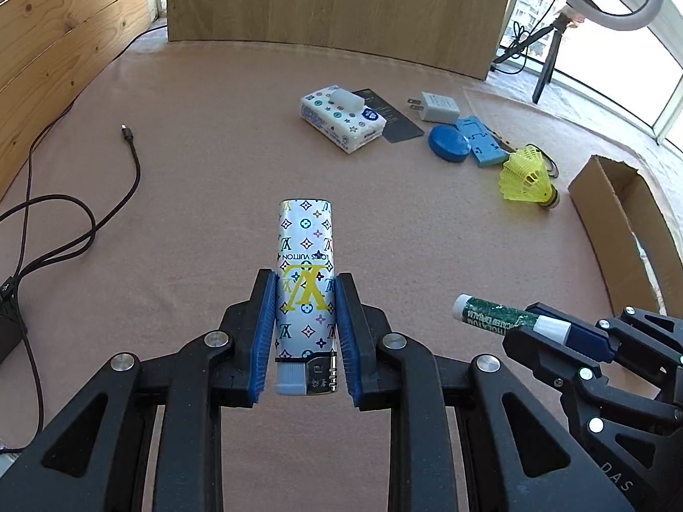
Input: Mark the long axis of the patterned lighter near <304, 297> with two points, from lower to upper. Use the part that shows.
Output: <306, 394> and <302, 199>
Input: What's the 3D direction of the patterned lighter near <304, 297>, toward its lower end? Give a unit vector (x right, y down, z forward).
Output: (0.07, 0.95, -0.30)
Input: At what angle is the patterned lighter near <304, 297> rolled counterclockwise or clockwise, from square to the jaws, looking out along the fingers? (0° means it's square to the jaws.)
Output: 2 degrees counterclockwise
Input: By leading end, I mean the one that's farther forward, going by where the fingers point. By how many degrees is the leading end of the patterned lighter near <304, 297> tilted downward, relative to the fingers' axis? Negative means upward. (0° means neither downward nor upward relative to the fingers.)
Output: -46
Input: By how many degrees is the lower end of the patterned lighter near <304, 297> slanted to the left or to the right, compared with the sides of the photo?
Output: 1 degree to the right
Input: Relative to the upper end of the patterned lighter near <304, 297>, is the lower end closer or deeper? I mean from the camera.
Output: Closer
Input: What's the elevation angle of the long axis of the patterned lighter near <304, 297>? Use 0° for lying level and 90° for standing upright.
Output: 9 degrees
